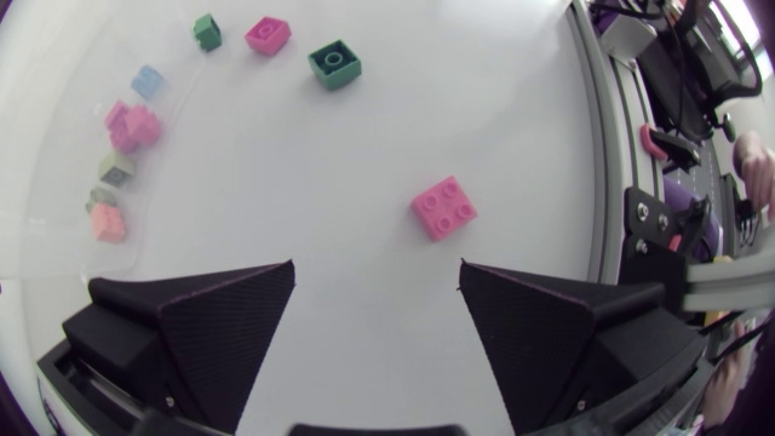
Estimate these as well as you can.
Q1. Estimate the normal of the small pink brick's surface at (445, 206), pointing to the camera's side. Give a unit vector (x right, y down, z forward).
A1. [0.01, -0.15, -0.99]

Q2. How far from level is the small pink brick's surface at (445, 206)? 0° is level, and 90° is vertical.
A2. 2 degrees

